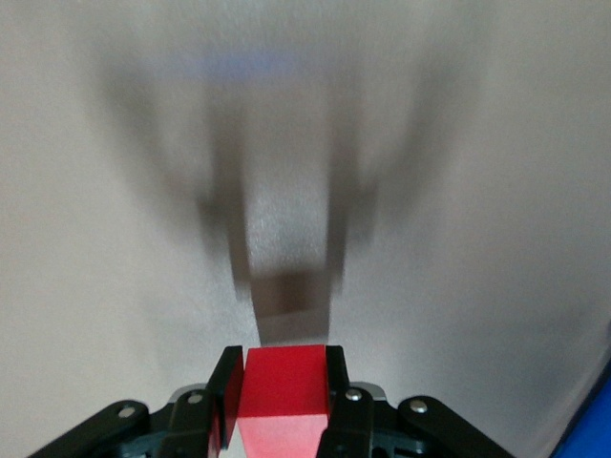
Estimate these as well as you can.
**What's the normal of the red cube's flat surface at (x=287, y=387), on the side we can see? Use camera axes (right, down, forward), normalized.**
(-0.06, -0.87, -0.50)

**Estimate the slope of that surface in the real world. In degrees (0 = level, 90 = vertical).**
89°

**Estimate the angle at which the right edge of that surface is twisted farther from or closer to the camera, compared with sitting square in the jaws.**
closer by 3°

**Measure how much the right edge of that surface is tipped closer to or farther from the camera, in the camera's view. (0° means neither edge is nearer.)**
closer by 6°

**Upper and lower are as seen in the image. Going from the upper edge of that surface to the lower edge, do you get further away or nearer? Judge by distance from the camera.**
nearer

